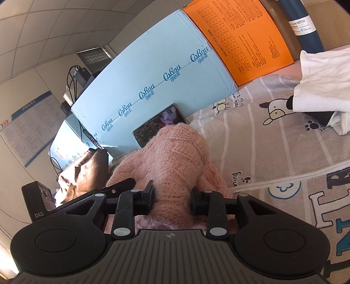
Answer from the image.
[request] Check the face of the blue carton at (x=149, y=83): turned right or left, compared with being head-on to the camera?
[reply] left
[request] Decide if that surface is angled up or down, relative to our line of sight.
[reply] down
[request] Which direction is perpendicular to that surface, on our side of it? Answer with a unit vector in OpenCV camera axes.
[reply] [-0.10, 0.48, -0.87]
